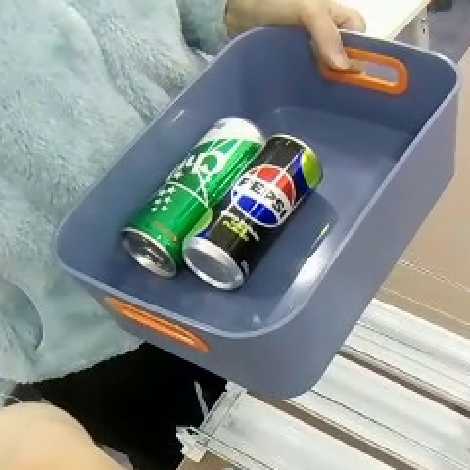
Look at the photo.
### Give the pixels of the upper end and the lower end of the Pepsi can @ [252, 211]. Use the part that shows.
[307, 145] and [199, 278]

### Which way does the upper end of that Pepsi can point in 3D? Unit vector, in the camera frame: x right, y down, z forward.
x=0.57, y=-0.73, z=0.37

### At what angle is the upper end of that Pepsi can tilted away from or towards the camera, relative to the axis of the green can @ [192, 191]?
2° towards.

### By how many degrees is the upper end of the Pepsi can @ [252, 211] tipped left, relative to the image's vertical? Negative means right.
-39

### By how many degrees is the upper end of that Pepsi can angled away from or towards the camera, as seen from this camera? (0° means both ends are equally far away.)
25° away.

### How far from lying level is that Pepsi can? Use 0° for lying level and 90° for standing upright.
3°.

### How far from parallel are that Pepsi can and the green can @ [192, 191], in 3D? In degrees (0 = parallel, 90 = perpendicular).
3°.

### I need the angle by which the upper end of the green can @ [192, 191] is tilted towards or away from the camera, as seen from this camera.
25° away.

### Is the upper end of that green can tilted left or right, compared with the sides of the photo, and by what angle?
39° right.

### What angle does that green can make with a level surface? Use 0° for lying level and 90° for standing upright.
2°.

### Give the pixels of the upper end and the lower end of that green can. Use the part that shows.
[250, 121] and [137, 262]

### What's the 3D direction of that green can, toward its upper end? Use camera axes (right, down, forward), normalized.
x=0.54, y=-0.74, z=0.41

